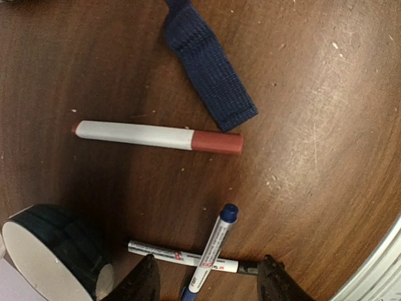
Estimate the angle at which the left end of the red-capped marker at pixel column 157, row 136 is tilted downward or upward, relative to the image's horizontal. up by 6 deg
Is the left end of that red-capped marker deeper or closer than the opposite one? deeper
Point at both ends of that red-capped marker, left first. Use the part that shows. column 72, row 127 and column 242, row 146
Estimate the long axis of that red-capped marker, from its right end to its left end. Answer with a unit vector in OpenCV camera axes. [-0.98, -0.13, 0.13]
